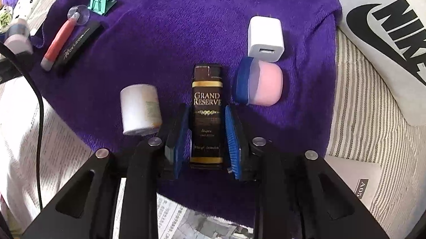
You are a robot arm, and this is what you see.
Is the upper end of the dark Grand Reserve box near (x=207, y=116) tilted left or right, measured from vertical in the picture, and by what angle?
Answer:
right by 2 degrees
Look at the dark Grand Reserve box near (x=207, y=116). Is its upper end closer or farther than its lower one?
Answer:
farther
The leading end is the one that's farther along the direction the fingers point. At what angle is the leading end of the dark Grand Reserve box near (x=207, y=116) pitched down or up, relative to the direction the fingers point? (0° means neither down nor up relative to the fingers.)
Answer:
up by 50 degrees
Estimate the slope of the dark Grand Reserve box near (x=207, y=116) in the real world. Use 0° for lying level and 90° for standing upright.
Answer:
1 degree
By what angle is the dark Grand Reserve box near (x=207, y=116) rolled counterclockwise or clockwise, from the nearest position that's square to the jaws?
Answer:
clockwise by 3 degrees
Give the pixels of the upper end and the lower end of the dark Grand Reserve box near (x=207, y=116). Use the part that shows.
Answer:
(x=209, y=63) and (x=205, y=168)
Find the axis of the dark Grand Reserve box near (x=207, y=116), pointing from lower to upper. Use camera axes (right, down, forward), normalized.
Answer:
x=0.03, y=-0.99, z=0.12
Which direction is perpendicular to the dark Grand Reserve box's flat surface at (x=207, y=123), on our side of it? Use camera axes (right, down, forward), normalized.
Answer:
x=-0.02, y=-0.12, z=-0.99
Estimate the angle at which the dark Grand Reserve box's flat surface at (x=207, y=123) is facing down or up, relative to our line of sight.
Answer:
up by 6 degrees
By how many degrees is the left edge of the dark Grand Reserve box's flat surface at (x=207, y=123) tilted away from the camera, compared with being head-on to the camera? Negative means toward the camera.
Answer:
3
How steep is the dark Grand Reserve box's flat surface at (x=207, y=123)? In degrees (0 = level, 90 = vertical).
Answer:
1 degree
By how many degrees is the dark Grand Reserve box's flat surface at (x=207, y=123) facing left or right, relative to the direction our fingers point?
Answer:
left by 4 degrees
